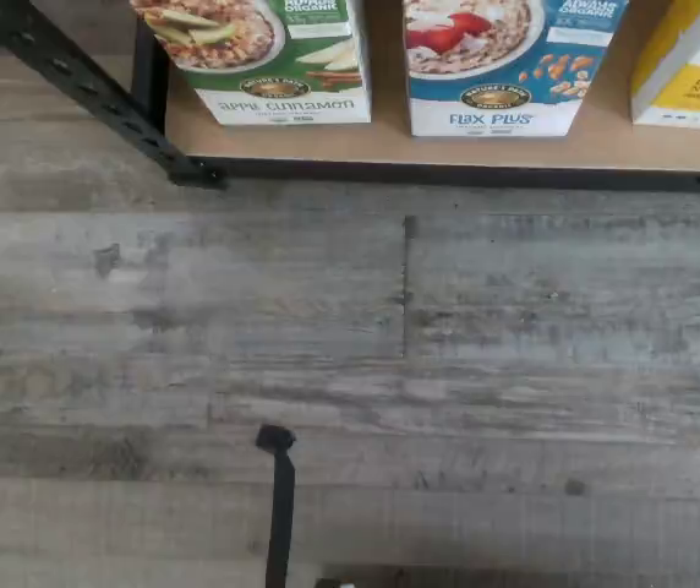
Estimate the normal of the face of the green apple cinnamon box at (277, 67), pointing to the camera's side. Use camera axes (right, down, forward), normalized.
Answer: x=0.00, y=0.99, z=-0.15
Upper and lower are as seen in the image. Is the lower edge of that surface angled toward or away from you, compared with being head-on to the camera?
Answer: away from me
